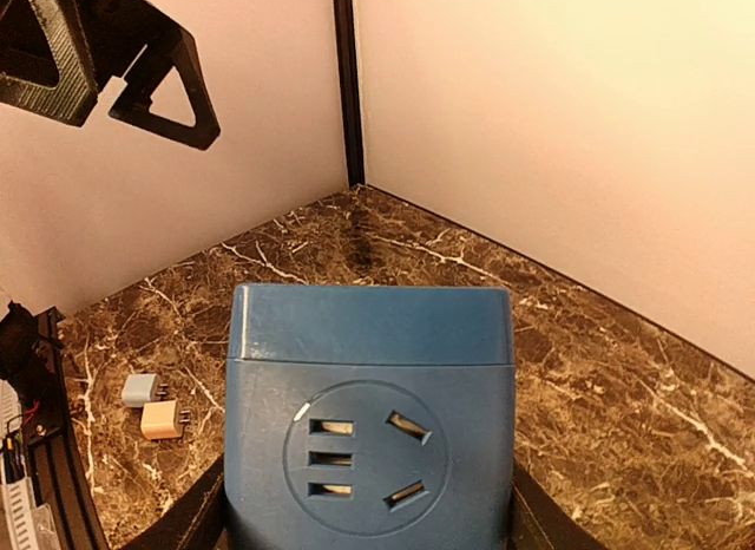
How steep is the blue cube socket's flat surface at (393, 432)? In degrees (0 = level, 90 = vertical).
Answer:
42 degrees
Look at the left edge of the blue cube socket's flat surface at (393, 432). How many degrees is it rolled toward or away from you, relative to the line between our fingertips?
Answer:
away by 1 degree
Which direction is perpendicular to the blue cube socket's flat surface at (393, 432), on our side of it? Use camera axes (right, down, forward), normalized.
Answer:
[0.00, -0.20, -0.98]
